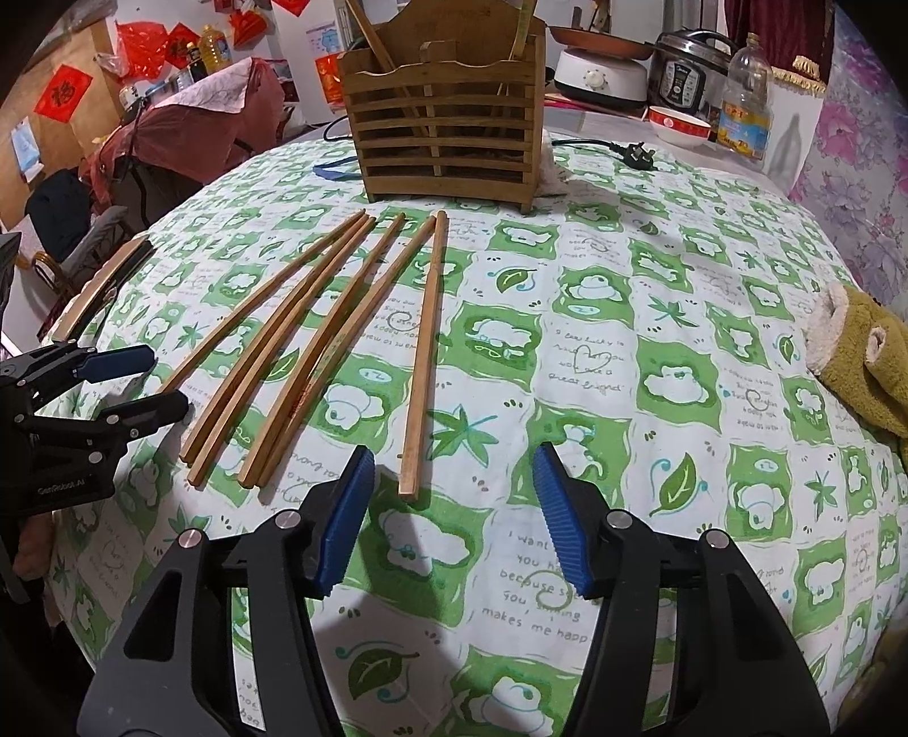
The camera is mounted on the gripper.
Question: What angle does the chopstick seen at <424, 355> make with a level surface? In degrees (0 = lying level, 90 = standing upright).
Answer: 1 deg

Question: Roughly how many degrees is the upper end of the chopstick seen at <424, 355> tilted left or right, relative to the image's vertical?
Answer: Right by 7 deg

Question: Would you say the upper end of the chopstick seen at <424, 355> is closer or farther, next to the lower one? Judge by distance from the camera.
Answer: Farther

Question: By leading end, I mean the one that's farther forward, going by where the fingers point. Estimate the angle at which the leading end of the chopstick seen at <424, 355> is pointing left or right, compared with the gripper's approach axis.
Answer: Right by 3 deg

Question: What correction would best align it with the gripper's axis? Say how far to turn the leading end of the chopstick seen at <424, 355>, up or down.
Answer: Turn it down by 36 deg

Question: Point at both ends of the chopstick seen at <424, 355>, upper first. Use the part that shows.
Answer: <444, 210> and <407, 499>

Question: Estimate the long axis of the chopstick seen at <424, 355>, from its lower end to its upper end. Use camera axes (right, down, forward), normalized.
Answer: (0.04, -0.78, 0.62)

